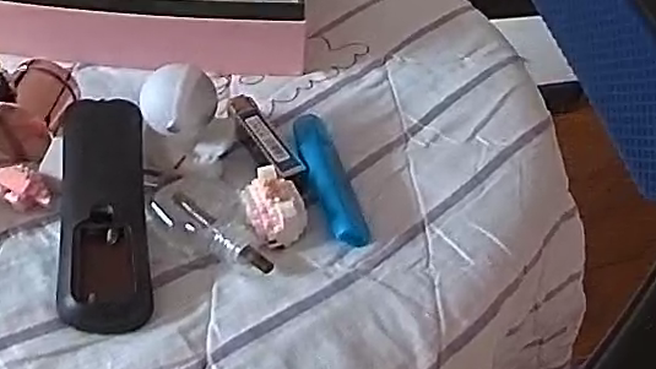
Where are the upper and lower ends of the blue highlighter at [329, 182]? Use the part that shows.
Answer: [301, 115] and [358, 248]
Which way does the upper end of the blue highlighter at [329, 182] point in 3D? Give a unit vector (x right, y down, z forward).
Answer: (-0.29, -0.71, 0.64)
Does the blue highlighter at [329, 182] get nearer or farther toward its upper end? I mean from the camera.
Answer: farther
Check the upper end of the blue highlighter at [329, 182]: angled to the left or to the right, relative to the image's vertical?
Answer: left
